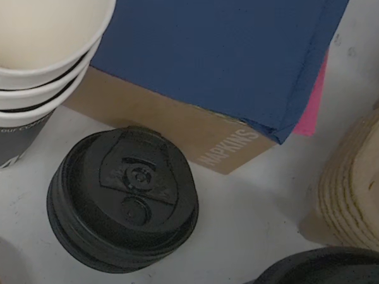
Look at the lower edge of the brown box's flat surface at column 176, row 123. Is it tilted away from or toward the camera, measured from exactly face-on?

away from the camera

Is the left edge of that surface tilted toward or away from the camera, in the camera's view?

away from the camera

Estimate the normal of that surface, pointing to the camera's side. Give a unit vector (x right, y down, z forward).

[-0.23, 0.83, -0.50]

